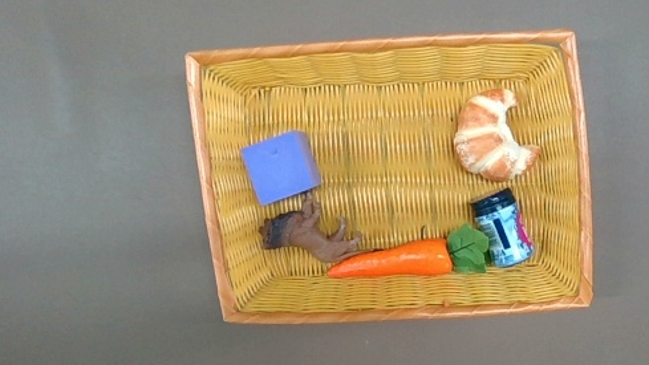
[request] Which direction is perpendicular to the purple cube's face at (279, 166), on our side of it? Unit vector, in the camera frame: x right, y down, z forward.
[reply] (-0.12, 0.01, -0.99)
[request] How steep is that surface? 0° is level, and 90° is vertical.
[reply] 5°
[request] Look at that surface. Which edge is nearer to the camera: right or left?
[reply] The right edge
